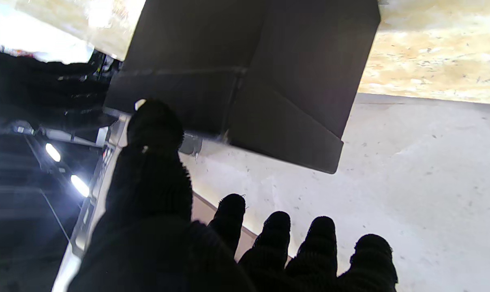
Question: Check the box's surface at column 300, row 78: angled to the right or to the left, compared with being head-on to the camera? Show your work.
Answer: Normal (right, down, forward): (0.70, 0.14, -0.70)
Result: right

